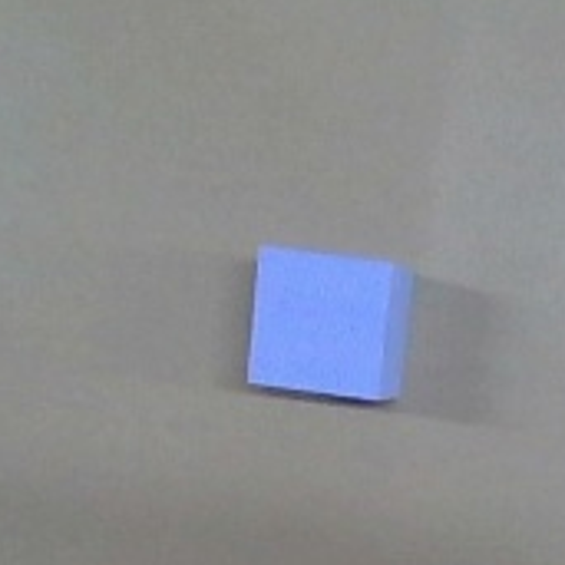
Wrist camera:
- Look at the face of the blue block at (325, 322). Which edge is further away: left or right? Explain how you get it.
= Normal (right, down, forward): x=-0.28, y=0.02, z=-0.96
Result: left
